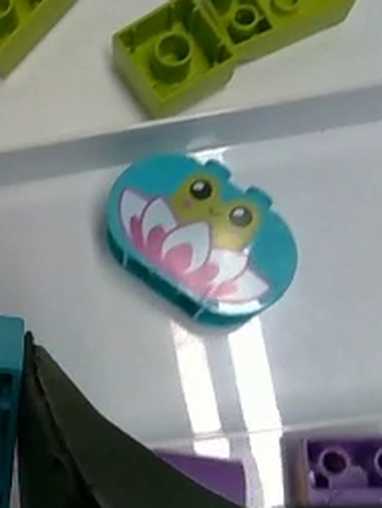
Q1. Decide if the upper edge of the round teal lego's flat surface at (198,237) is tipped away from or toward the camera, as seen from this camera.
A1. Away.

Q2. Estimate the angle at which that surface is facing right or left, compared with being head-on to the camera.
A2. 6° right.

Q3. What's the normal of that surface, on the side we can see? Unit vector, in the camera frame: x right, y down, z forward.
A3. x=0.09, y=-0.21, z=-0.97

